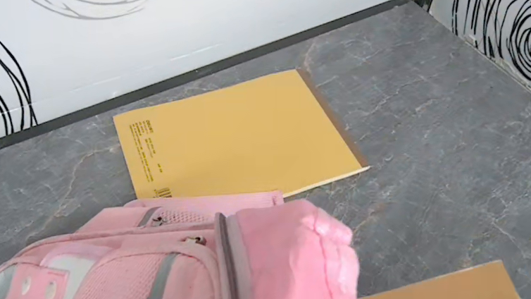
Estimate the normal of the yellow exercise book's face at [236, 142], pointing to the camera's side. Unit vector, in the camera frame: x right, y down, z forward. x=0.06, y=-0.69, z=-0.72
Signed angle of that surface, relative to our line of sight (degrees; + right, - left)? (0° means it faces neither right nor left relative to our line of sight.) 1
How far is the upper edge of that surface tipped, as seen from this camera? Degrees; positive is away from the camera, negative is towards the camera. 44
